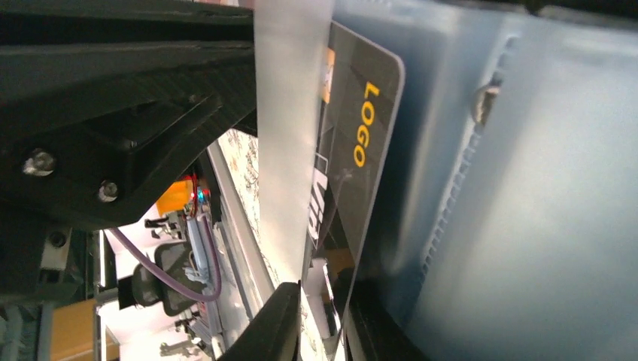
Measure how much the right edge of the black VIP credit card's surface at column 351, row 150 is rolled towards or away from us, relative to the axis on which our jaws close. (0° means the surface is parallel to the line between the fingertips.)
towards us by 62°
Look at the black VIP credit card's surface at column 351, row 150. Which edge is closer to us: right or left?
the right edge
